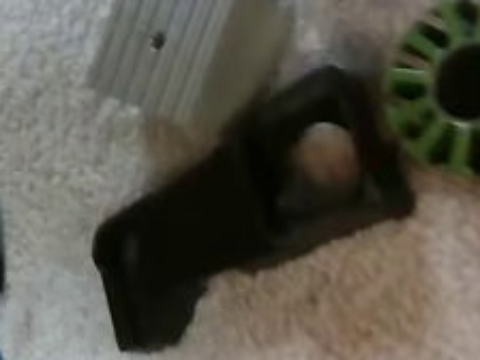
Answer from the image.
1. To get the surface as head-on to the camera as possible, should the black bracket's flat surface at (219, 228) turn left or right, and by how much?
Turn it right by 30 degrees.
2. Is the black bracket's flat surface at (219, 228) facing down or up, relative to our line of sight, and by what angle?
0 degrees.
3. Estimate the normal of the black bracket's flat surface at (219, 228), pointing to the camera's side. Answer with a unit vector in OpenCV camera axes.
[-0.49, -0.02, -0.87]
